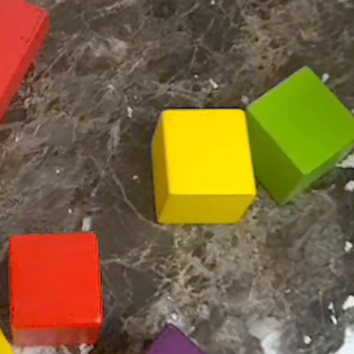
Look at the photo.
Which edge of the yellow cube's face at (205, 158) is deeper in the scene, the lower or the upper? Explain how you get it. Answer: Normal (right, down, forward): x=0.17, y=-0.36, z=-0.92
Result: Upper.
